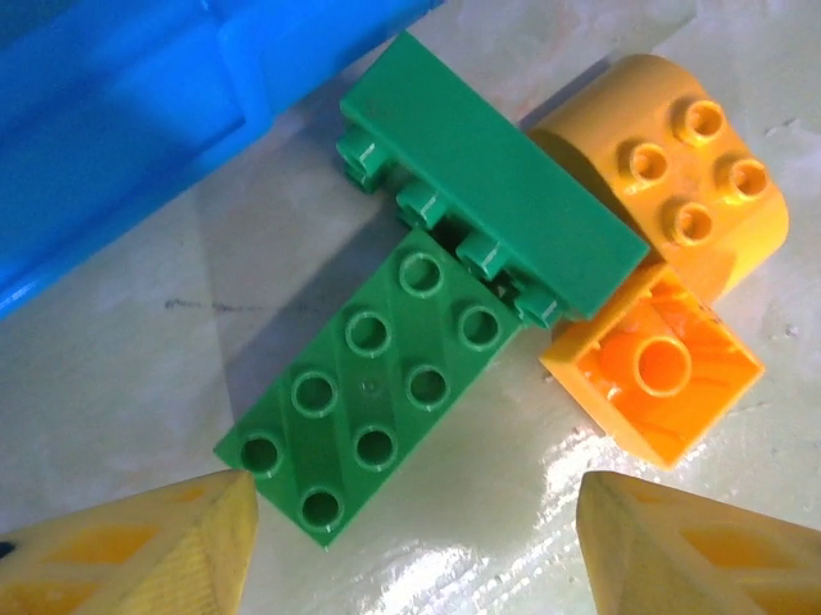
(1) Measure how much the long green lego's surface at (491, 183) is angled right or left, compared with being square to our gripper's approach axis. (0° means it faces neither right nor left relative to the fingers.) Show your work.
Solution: Normal (right, down, forward): [0.07, -0.03, -1.00]
Fingers: [0.02, -0.49, 0.87]
Result: 6 degrees right
